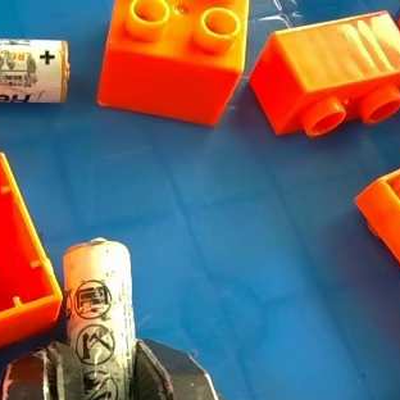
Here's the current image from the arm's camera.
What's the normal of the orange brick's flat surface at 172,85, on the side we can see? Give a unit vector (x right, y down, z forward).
x=-0.07, y=0.80, z=-0.59

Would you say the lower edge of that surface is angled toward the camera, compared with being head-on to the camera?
No.

